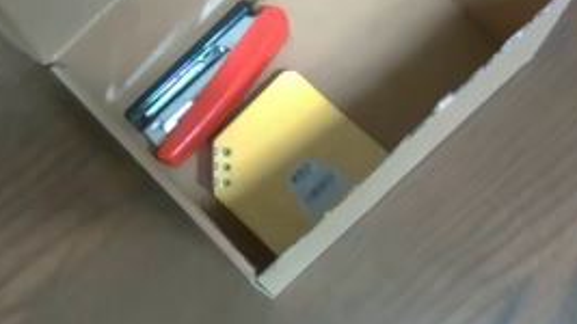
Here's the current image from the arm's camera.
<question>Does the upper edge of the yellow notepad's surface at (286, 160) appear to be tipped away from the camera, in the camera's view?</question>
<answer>yes</answer>
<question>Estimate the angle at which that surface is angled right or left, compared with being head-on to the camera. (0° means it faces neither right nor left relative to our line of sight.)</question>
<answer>left by 2 deg</answer>
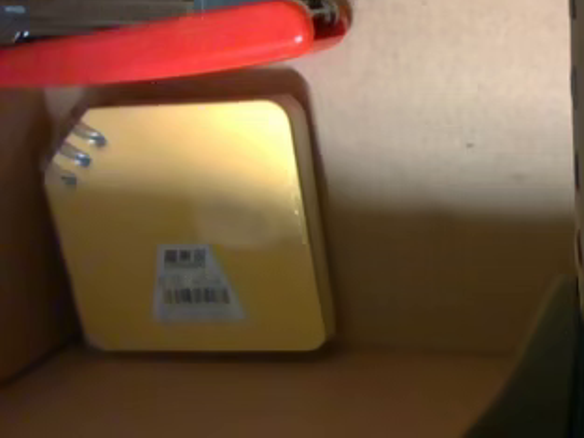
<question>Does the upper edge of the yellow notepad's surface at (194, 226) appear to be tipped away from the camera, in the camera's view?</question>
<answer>no</answer>
